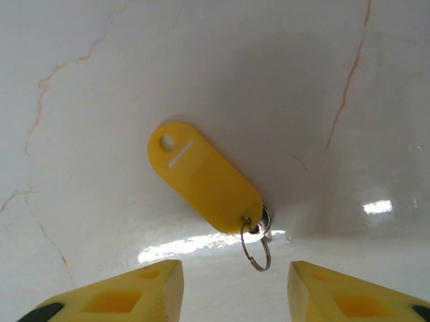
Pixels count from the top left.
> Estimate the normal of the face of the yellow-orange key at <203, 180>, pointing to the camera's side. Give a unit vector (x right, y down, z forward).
(-0.19, 0.20, -0.96)
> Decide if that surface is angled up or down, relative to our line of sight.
down
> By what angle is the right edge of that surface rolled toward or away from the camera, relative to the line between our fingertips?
toward by 7 degrees
